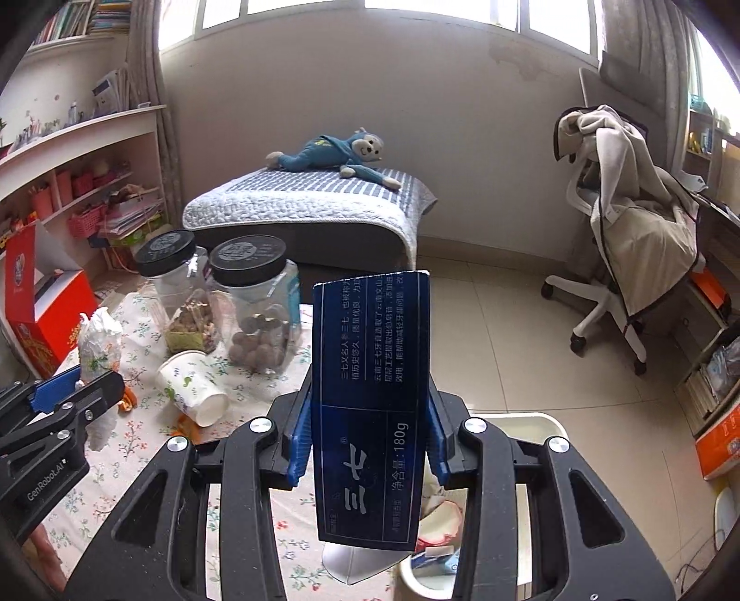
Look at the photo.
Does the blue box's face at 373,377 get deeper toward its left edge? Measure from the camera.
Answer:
yep
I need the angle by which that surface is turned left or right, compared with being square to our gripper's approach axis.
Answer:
16 degrees left
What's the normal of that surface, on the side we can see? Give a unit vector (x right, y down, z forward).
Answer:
[-0.24, -0.27, -0.93]
